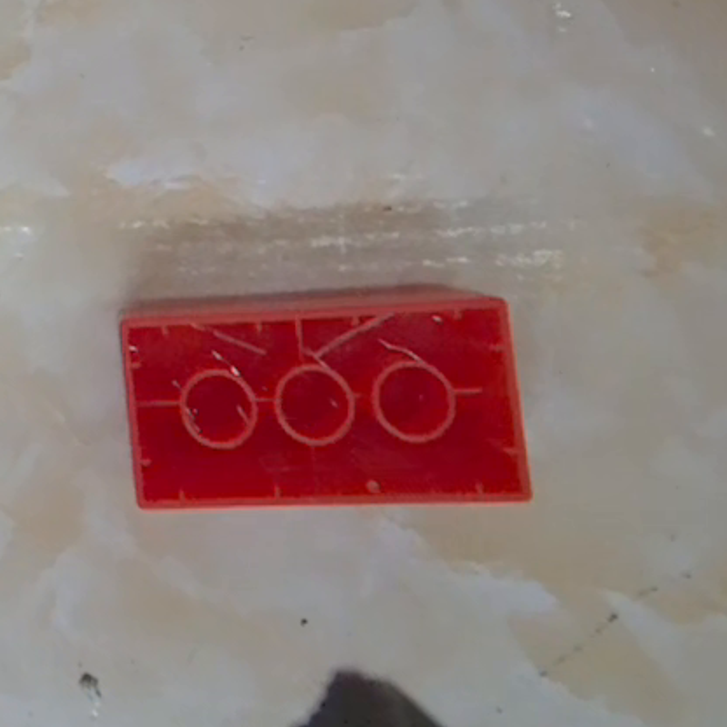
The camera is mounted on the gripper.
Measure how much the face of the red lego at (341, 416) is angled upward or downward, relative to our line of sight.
Down by 9 degrees.

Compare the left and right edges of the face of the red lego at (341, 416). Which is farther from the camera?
Right.

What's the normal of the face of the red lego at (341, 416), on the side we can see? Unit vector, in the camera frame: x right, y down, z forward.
(0.21, 0.11, -0.97)

